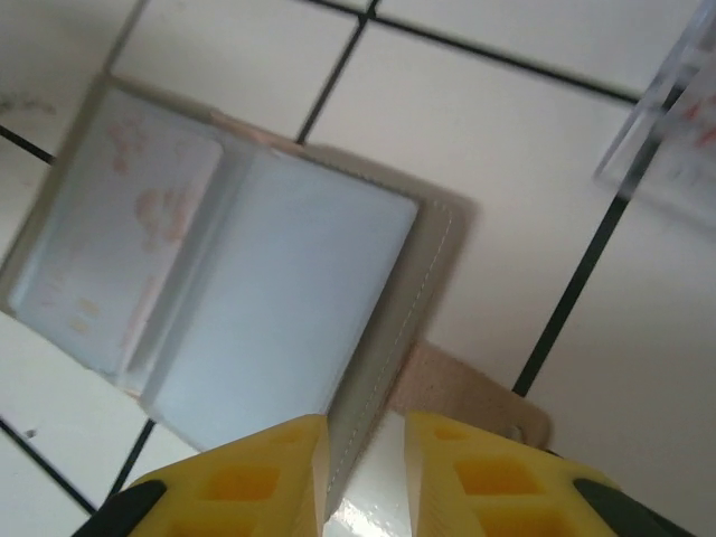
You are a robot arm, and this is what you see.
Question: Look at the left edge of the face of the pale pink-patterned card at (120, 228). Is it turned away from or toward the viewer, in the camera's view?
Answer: Away.

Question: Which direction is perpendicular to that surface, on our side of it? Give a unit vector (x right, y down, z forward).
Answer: x=-0.31, y=-0.15, z=-0.94

